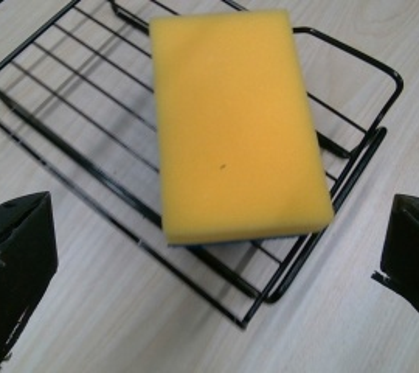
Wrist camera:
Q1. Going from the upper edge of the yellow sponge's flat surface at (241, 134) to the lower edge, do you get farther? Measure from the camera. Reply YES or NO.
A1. NO

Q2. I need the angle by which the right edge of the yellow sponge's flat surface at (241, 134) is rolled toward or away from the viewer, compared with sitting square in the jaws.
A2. 0°.

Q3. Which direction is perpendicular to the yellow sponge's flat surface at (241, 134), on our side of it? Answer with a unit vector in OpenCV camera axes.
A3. [0.06, -0.33, -0.94]

